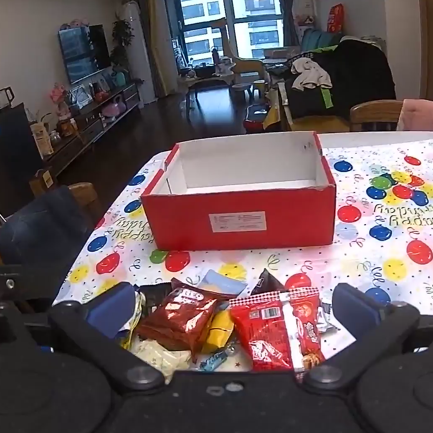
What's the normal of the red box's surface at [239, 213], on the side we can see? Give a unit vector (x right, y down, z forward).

[-0.15, 0.62, -0.77]

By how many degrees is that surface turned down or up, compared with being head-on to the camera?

38° down

